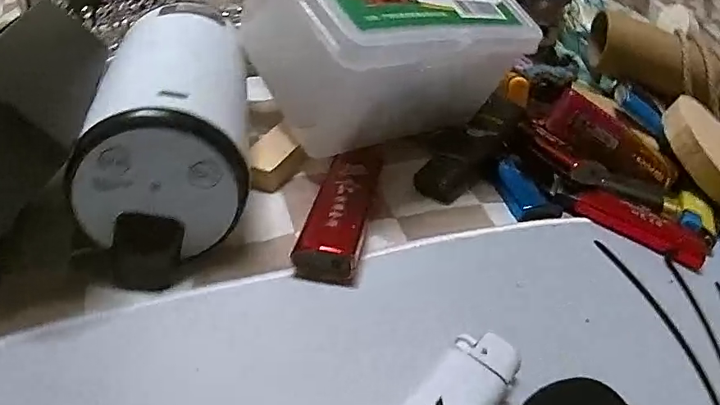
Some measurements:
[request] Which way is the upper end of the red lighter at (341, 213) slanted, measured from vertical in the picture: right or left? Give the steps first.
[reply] Ends: upper (365, 143); lower (316, 282)
Result: Right.
